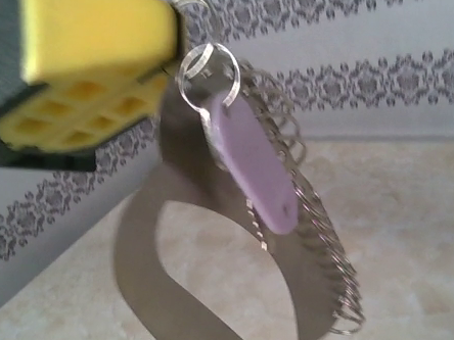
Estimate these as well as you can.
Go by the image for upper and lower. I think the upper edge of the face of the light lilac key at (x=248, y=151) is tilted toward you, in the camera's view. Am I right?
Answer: no
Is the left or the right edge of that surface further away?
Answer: right
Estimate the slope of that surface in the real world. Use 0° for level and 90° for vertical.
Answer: 73 degrees
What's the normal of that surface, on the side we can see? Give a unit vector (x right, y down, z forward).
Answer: [0.60, -0.27, -0.75]
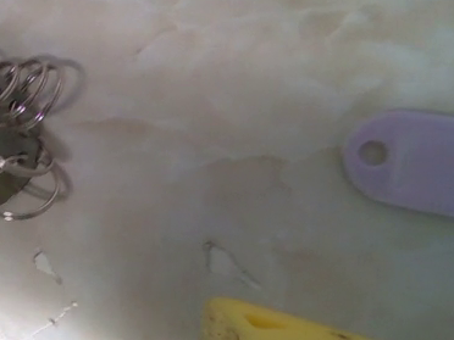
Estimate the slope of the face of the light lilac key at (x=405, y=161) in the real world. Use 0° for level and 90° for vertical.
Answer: 2 degrees
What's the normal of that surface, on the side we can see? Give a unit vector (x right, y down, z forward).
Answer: [-0.12, -0.13, -0.98]
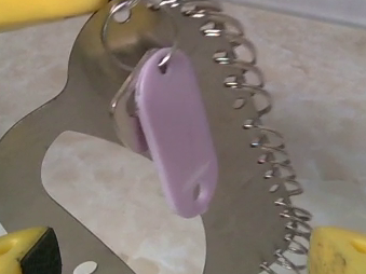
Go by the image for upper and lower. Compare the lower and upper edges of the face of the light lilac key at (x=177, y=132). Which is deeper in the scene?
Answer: lower
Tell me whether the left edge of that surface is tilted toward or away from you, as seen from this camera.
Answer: toward
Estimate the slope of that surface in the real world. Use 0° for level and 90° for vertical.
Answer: 79 degrees
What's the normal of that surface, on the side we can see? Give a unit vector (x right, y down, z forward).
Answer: [0.72, 0.21, -0.66]
